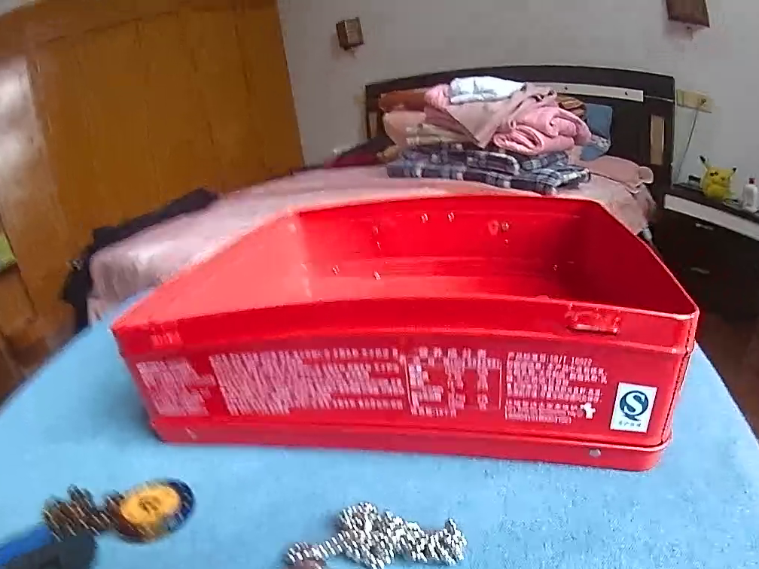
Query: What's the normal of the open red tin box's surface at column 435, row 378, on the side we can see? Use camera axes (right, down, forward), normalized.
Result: [-0.23, 0.34, -0.91]
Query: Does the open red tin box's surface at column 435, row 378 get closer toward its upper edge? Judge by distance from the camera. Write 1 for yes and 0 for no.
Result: 1
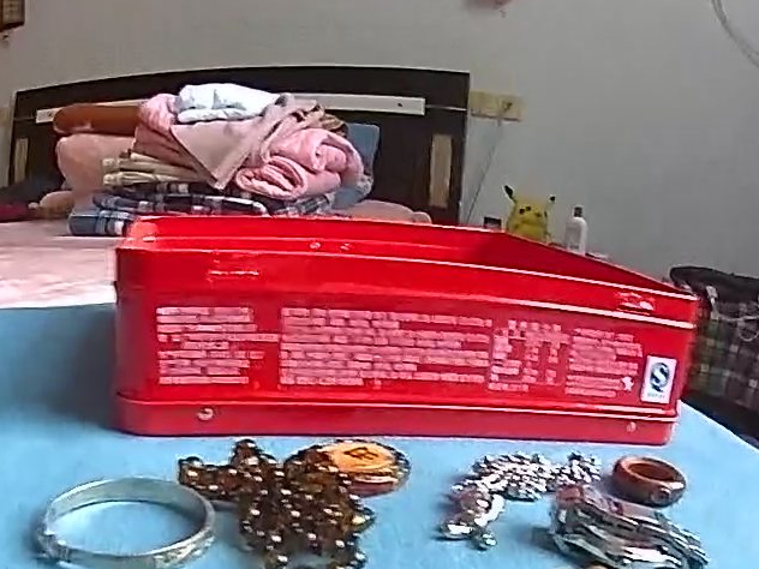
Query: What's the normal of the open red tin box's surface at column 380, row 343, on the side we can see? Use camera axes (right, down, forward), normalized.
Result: [0.26, 0.14, -0.96]
